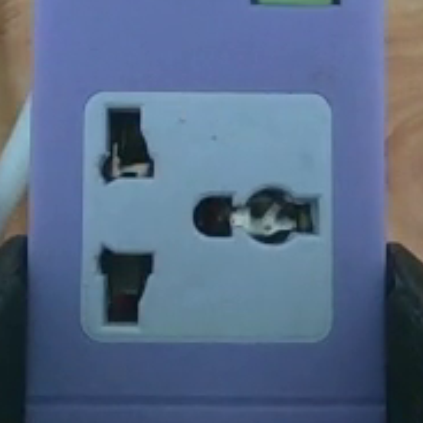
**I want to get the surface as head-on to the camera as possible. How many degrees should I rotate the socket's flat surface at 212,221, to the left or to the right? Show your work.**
Normal (right, down, forward): (0.00, 0.09, -1.00)
Result: 0°

